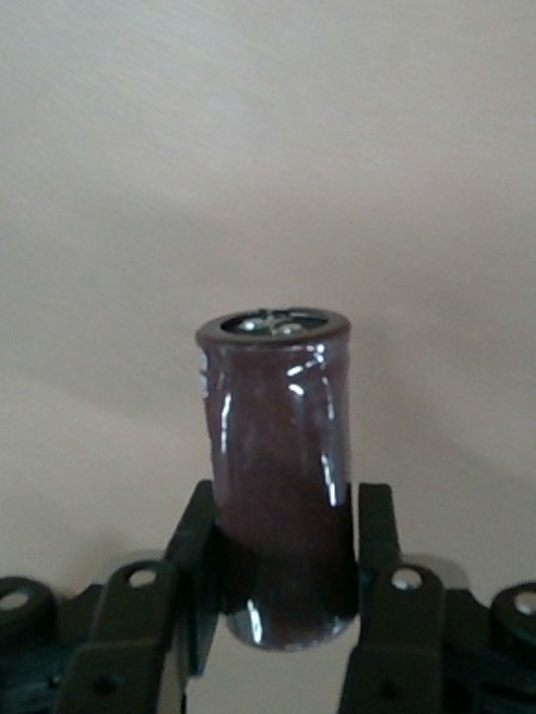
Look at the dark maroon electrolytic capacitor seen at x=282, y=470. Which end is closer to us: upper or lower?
upper
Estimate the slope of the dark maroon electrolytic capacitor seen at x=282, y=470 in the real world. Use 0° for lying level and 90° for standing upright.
4 degrees
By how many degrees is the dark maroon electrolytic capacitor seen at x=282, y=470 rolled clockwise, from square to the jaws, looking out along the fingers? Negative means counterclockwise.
-3
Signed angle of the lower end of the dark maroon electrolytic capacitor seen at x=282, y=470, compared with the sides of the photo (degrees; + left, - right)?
-5
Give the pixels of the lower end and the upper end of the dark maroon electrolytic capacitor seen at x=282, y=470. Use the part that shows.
x=297, y=649 and x=269, y=309
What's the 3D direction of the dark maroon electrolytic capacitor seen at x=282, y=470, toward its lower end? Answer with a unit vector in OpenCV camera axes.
[0.09, 0.98, 0.19]
